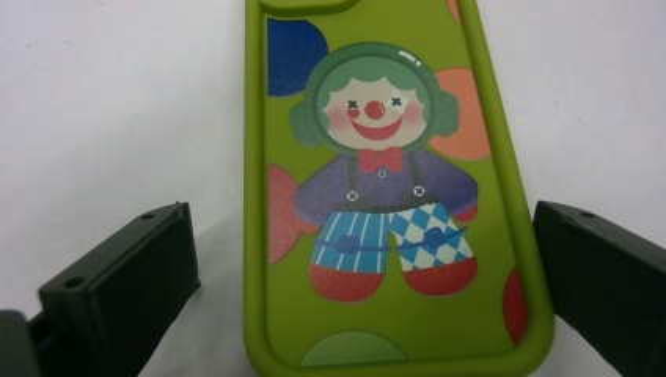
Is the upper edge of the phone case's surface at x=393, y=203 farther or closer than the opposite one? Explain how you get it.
Normal (right, down, forward): (-0.03, -0.31, -0.95)
Result: farther
